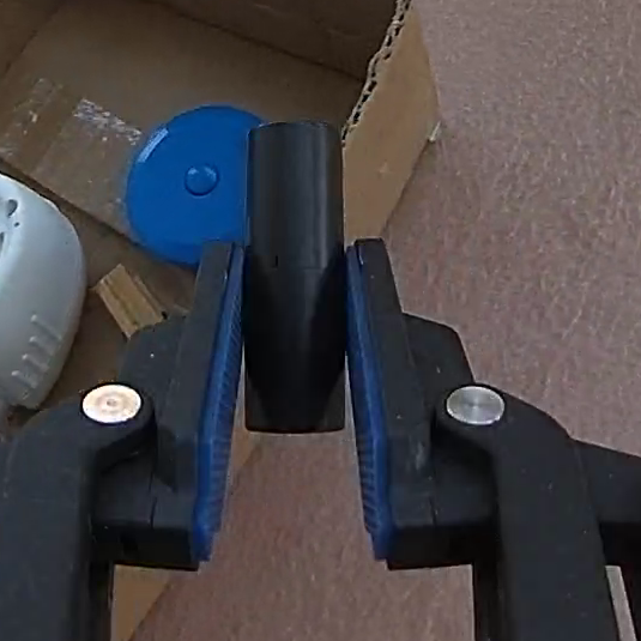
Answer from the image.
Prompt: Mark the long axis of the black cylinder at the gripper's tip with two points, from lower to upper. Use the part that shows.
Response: column 293, row 433 and column 295, row 122

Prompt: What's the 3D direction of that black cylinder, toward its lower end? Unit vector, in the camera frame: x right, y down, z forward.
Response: [0.00, 1.00, 0.03]

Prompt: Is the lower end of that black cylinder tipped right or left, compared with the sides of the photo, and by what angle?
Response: 0 degrees

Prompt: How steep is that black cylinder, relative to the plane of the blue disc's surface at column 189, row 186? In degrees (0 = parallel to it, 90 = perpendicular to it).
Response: 14 degrees

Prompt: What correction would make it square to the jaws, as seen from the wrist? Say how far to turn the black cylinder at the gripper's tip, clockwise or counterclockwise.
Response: 0 degrees

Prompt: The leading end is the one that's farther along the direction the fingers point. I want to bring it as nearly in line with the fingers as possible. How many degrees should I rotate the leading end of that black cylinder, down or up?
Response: Turn it down by 58 degrees

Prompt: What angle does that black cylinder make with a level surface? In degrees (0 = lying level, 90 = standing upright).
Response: 13 degrees

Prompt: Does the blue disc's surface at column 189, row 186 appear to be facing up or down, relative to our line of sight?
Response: Up

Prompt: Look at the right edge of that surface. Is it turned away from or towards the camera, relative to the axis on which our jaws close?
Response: Towards the camera

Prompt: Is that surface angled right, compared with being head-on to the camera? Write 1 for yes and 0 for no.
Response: 0

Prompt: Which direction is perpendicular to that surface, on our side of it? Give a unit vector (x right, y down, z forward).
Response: [-0.21, -0.21, -0.95]

